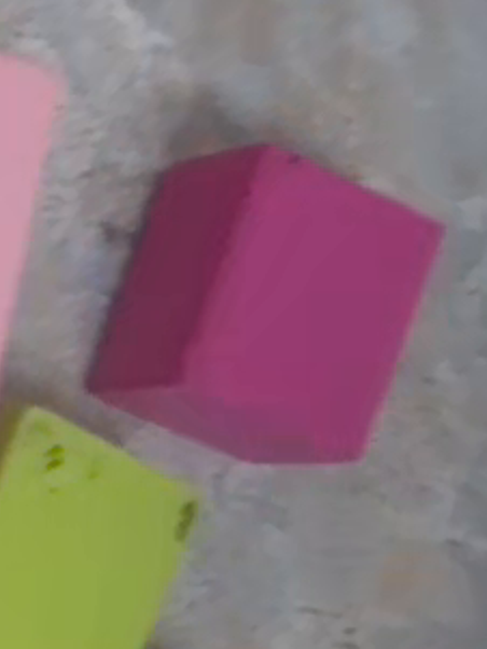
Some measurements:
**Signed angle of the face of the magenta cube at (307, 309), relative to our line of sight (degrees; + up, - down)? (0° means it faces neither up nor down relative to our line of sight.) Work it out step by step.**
Normal (right, down, forward): x=0.74, y=-0.02, z=-0.68
Result: 2

